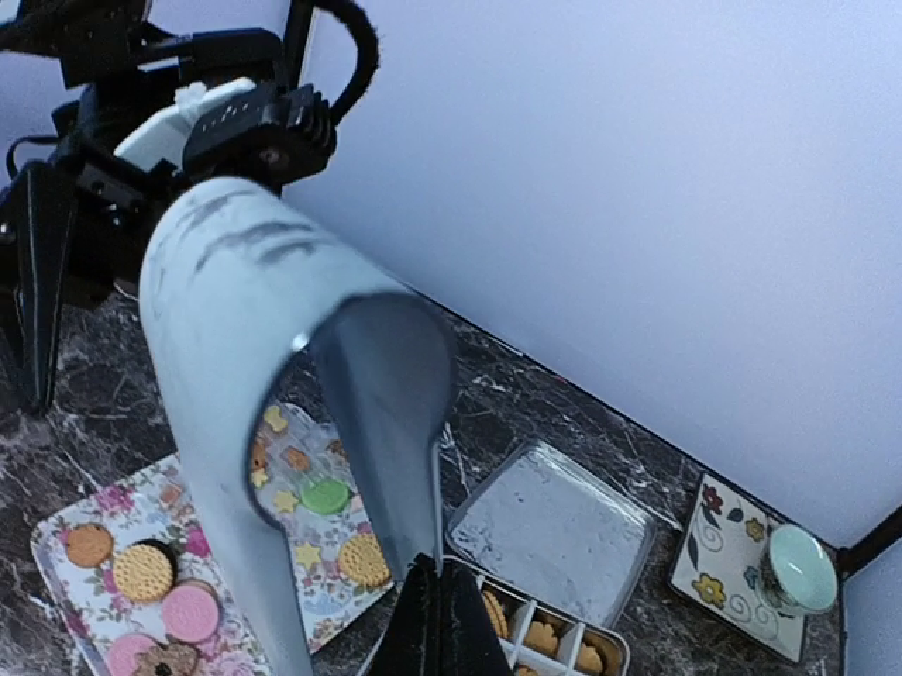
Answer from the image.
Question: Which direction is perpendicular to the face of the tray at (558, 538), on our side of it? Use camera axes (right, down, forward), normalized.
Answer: (0.29, -0.77, -0.56)

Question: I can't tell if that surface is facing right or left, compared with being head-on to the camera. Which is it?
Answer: Right.

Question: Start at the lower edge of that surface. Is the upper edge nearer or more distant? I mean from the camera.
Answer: More distant.

